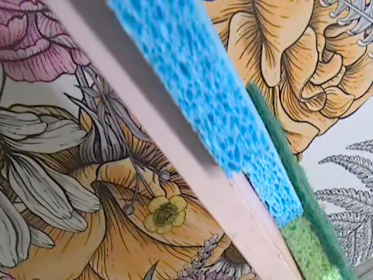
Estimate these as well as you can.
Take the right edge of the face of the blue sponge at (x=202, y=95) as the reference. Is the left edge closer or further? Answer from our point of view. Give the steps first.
Normal (right, down, forward): (0.34, 0.51, -0.79)
Result: Closer.
